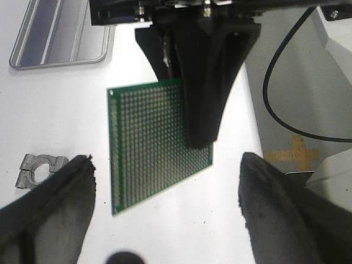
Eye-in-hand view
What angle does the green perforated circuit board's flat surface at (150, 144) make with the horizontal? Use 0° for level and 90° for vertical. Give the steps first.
Normal (right, down, forward): x=0.72, y=0.21, z=-0.66
Up: x=-0.13, y=-0.42, z=-0.90
Result: 66°

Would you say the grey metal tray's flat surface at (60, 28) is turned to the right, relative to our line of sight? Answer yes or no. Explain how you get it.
Normal (right, down, forward): x=-0.12, y=-0.43, z=-0.90
Result: No

